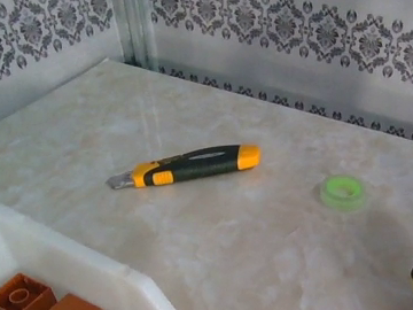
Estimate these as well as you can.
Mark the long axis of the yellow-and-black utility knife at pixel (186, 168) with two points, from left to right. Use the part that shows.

(107, 184) and (260, 153)

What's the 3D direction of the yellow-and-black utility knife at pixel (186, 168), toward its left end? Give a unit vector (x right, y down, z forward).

(-0.97, 0.21, -0.09)

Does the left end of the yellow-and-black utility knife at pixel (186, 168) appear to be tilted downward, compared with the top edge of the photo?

yes

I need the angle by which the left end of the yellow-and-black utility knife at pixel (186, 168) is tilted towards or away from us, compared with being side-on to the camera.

towards by 2°

